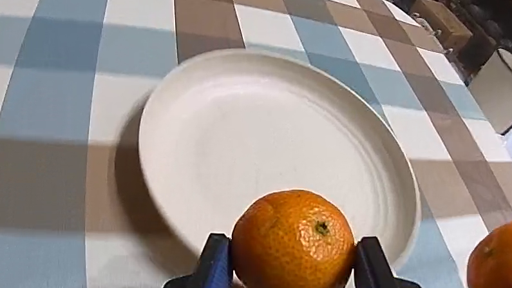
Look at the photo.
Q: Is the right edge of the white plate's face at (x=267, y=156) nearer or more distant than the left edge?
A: More distant
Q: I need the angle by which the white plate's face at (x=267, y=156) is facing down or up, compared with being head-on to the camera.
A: 38 degrees up
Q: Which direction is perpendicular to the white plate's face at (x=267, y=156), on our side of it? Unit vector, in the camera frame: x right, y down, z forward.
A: x=0.32, y=-0.60, z=-0.73
